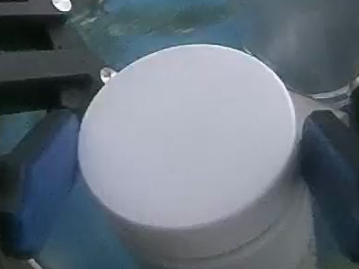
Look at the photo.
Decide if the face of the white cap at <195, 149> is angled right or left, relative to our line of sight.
Left

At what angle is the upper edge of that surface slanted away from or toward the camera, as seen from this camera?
31° away

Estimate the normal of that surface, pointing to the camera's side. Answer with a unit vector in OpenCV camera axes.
x=-0.22, y=-0.52, z=-0.82

